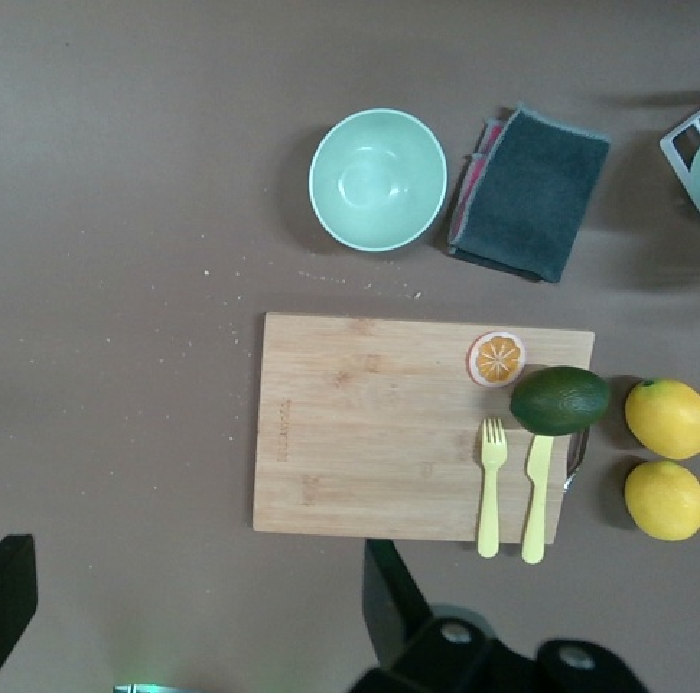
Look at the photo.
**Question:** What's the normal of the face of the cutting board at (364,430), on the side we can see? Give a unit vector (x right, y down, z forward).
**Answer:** x=0.17, y=0.22, z=-0.96

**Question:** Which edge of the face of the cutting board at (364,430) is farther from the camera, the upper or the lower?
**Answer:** lower

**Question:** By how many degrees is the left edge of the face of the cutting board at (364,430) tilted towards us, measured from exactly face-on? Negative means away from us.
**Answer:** 11

